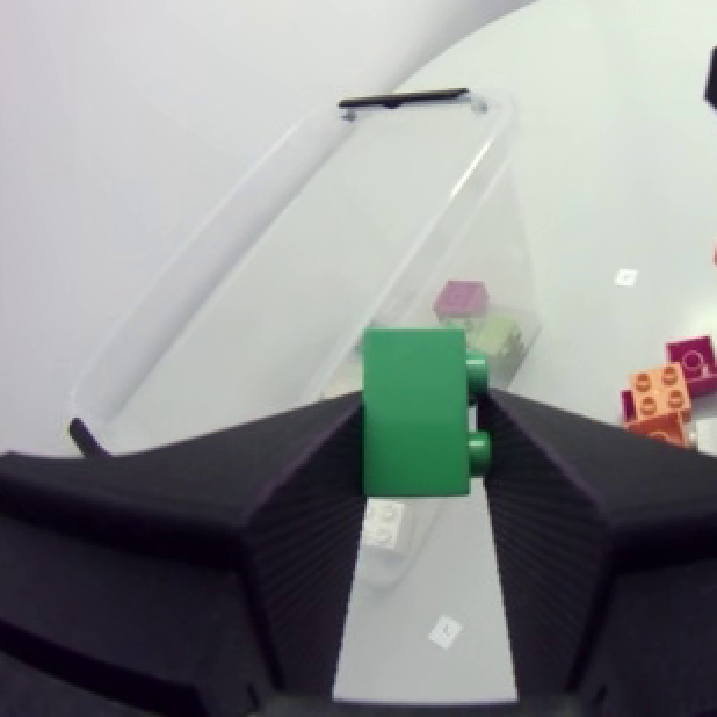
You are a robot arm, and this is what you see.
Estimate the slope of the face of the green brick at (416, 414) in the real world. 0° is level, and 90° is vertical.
34°.
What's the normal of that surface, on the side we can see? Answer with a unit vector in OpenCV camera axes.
[-0.12, -0.16, -0.98]
